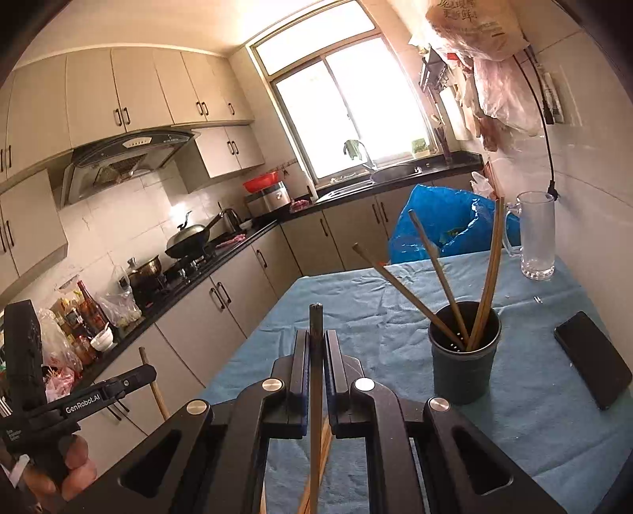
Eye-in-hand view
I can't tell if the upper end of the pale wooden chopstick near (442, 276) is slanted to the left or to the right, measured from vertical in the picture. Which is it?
left
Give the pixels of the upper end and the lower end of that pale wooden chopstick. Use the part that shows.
(409, 210) and (468, 346)
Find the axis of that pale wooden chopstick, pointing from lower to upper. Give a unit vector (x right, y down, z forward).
x=-0.36, y=-0.89, z=0.27
